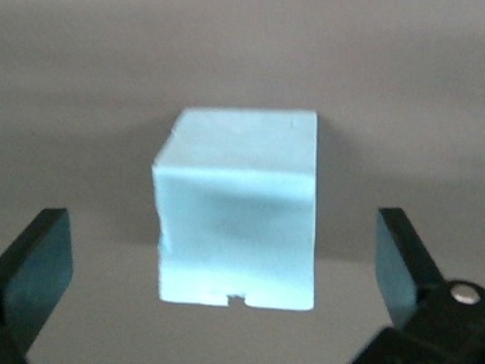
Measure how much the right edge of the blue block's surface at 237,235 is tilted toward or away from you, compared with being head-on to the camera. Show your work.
Normal (right, down, forward): (-0.09, 0.49, -0.87)
Result: toward by 7 deg

